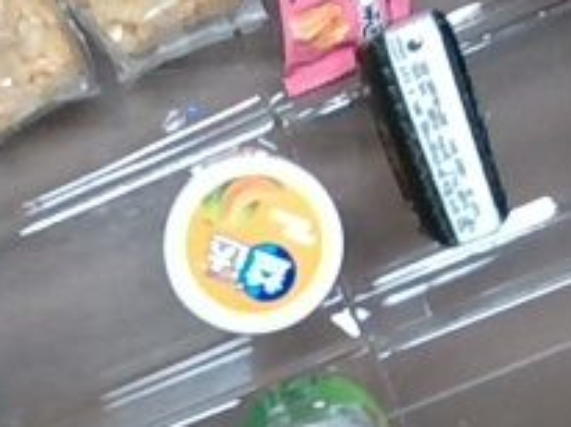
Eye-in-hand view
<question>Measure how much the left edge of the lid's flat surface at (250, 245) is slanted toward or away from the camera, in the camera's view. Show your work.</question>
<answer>Normal (right, down, forward): x=0.05, y=0.09, z=-0.99
Result: 1° toward the camera</answer>
